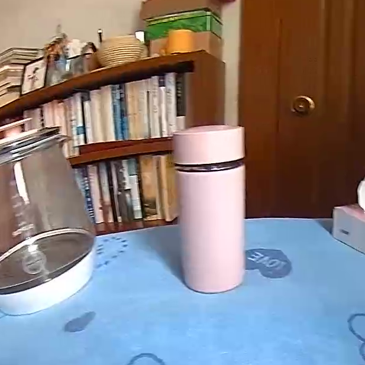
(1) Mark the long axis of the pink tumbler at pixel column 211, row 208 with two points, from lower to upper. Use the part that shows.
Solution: column 212, row 292 and column 212, row 125
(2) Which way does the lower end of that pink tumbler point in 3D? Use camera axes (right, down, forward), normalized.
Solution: (0.05, 0.98, 0.22)
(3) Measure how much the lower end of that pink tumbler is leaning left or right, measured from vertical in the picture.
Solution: 0 degrees
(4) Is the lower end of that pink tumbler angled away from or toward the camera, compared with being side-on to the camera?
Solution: Away
